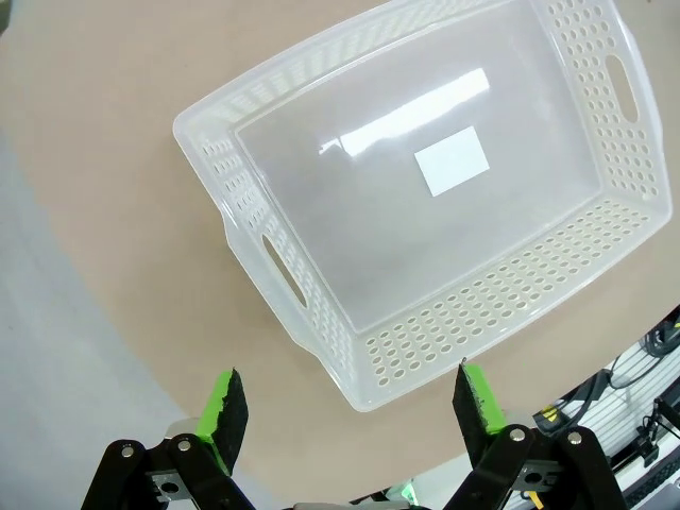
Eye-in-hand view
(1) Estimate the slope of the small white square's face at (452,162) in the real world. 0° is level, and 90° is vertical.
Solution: 0 degrees.
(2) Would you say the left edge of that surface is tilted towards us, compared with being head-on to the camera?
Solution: Yes.
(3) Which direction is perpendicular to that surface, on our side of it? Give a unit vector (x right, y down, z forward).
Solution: [0.08, 0.32, -0.94]
